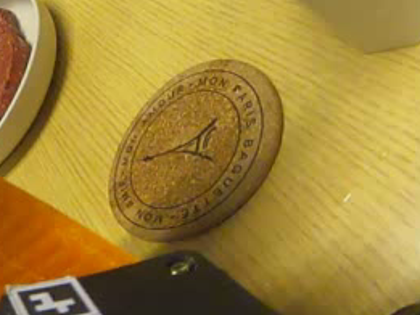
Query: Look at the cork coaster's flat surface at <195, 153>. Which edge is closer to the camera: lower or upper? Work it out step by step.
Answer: Normal (right, down, forward): x=-0.60, y=-0.27, z=-0.75
Result: lower
